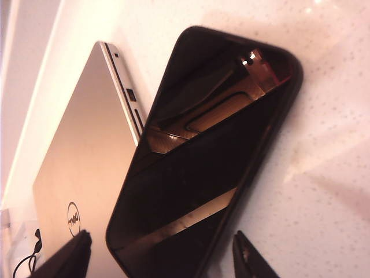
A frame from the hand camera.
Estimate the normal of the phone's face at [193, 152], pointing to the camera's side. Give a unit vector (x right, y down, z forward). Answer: [-0.66, -0.05, -0.75]
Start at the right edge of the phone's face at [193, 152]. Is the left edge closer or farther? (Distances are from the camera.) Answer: farther
